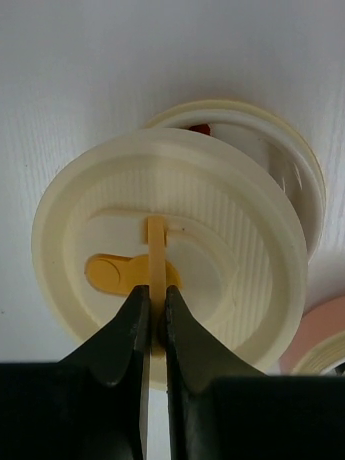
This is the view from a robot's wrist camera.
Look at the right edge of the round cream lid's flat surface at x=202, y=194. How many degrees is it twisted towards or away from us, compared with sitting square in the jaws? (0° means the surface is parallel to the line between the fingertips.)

Towards by 12°

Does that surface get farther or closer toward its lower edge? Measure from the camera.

Farther

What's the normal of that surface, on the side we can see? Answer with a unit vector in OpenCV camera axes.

(-0.19, 0.42, -0.89)

